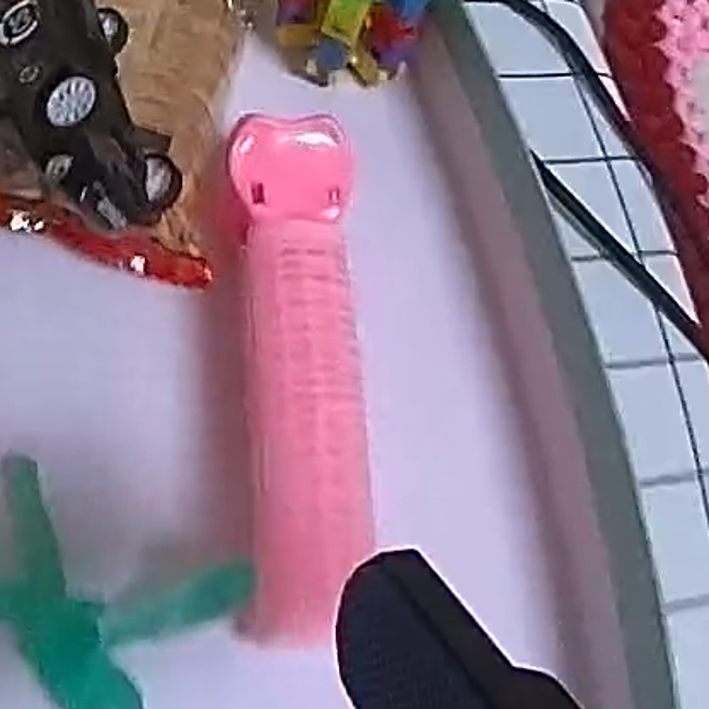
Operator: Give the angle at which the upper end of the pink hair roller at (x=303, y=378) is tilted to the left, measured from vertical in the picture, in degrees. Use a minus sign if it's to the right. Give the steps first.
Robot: Ends: upper (x=279, y=110); lower (x=309, y=646)
Result: 3
